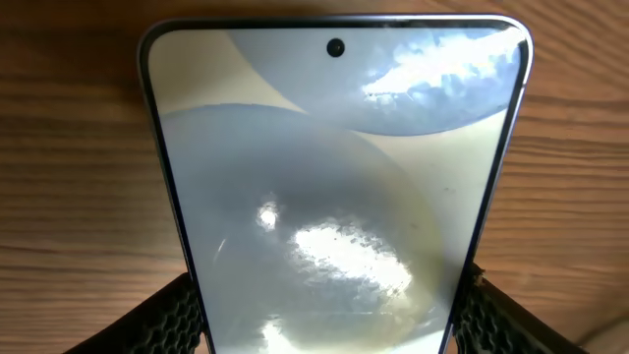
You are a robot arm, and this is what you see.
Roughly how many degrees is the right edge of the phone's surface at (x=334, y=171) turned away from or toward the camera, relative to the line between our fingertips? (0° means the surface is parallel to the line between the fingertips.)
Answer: 0 degrees
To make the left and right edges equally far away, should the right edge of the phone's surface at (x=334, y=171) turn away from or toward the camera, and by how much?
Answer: turn it 3 degrees toward the camera
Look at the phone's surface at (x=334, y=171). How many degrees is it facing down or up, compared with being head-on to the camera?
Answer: 25 degrees down
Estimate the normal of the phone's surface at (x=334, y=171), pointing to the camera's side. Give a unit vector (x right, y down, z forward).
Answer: (0.00, 0.44, -0.90)
